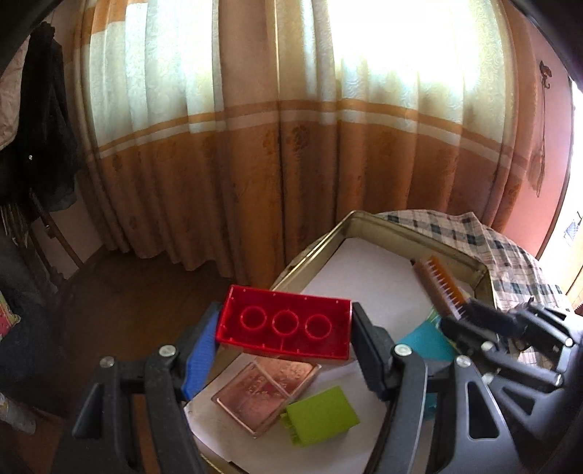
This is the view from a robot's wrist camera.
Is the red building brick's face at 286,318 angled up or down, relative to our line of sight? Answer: up
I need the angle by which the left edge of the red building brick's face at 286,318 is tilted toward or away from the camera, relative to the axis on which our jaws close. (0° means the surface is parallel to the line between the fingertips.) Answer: away from the camera by 4 degrees
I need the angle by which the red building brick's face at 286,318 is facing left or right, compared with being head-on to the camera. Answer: left by 3 degrees
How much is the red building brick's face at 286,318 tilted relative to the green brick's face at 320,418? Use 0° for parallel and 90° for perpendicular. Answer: 22 degrees
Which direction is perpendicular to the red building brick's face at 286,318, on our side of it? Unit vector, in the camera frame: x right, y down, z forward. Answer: x=-0.03, y=-0.55, z=-0.83
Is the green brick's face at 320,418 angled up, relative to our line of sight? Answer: yes
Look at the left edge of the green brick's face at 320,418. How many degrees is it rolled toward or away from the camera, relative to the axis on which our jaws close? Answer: away from the camera by 1 degree
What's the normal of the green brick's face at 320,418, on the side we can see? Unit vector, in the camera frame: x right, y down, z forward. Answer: x=0.01, y=-0.82, z=-0.57
